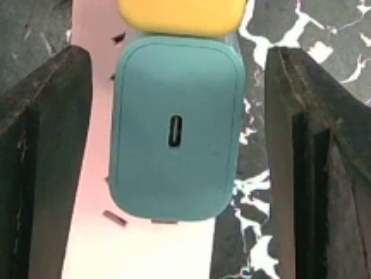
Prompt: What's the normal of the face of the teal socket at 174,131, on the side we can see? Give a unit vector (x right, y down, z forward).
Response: x=-0.01, y=0.45, z=-0.89

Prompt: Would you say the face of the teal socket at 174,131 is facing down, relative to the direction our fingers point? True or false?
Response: False.

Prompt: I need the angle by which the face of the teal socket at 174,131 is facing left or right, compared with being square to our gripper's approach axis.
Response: 0°.

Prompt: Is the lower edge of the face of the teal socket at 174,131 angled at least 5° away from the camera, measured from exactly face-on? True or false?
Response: True.

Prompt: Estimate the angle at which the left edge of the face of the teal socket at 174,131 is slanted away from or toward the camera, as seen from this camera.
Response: Away from the camera by 1°.

